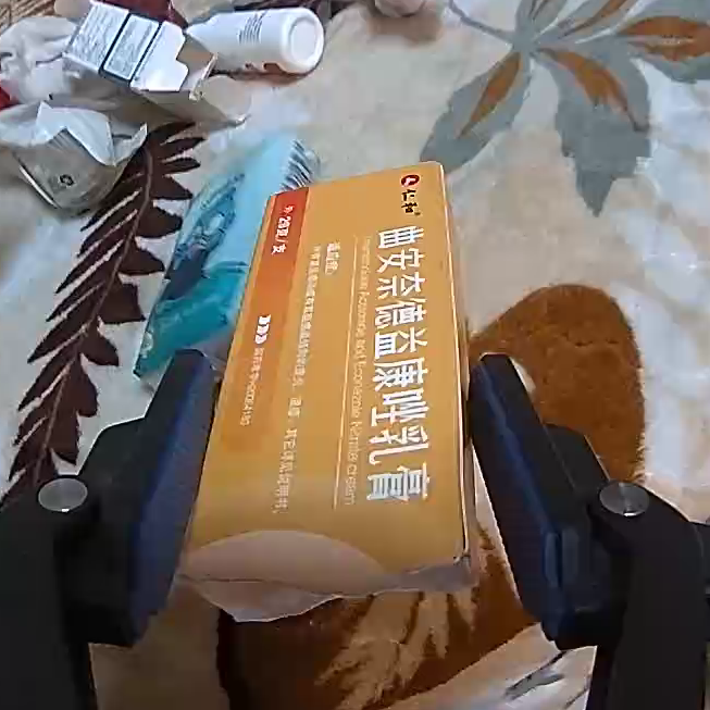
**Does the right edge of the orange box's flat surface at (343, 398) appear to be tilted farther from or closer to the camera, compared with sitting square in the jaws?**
Closer.

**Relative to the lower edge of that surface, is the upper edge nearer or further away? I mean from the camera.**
Further away.

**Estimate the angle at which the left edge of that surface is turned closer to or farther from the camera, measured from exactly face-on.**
17° farther.

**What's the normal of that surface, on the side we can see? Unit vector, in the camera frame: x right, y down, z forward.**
(-0.23, -0.61, -0.76)

